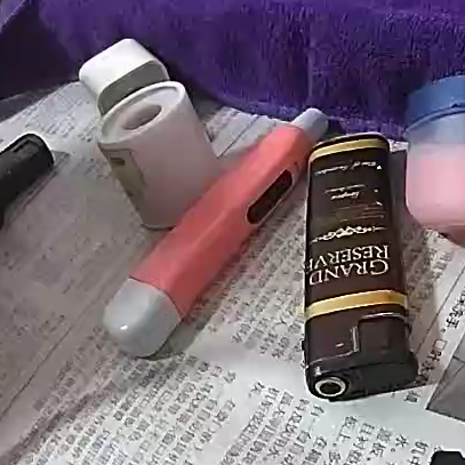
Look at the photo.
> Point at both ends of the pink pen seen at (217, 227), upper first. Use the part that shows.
(324, 115) and (117, 345)
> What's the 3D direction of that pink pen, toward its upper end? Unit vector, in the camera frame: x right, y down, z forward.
[0.60, -0.66, 0.45]
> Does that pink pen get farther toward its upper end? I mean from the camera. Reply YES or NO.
YES
